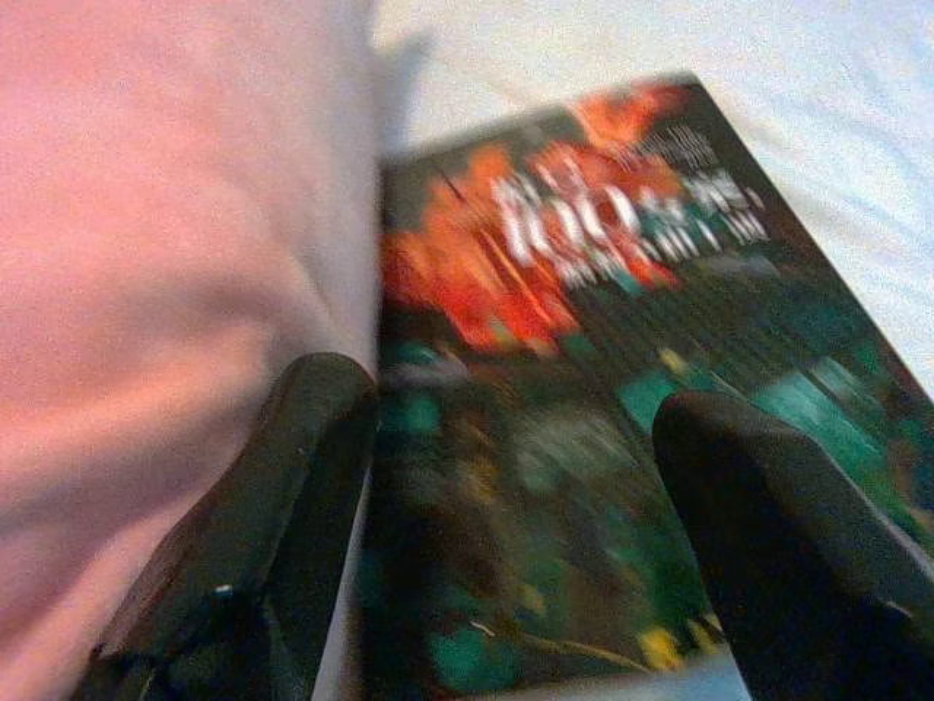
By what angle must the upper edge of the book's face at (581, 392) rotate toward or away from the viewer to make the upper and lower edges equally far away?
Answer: Turn it toward the viewer by 32°.
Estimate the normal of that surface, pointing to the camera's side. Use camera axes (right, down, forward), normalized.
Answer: x=-0.19, y=-0.58, z=-0.79
